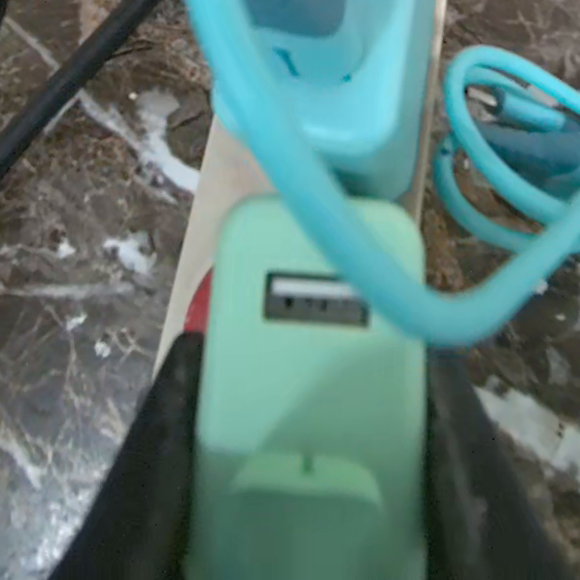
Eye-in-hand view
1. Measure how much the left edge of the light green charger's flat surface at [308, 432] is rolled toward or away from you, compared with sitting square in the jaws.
0 degrees
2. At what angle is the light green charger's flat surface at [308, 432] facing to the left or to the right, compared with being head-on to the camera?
0 degrees
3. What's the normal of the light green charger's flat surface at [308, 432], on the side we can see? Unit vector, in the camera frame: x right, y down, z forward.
[-0.03, 0.06, -1.00]
